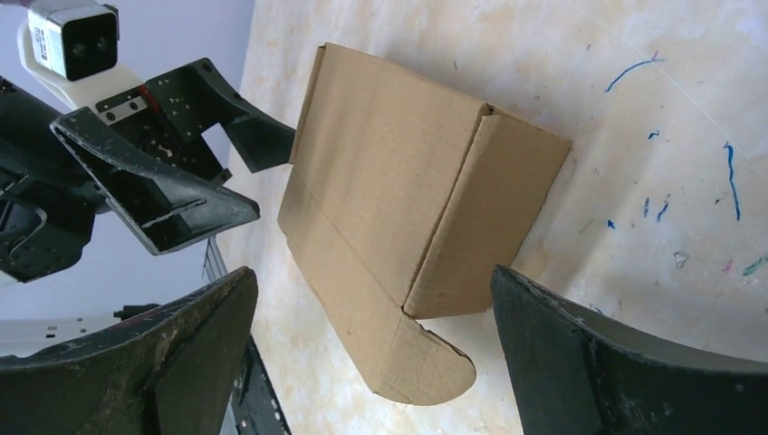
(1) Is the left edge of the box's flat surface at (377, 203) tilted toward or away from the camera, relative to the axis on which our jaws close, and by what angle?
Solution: Away from the camera by 56°.
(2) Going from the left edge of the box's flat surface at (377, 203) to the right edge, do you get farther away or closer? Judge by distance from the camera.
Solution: Closer.
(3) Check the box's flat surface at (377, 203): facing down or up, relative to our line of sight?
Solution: Up.
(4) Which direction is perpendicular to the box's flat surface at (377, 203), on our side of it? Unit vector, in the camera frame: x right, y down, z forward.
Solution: x=-0.83, y=-0.09, z=-0.55
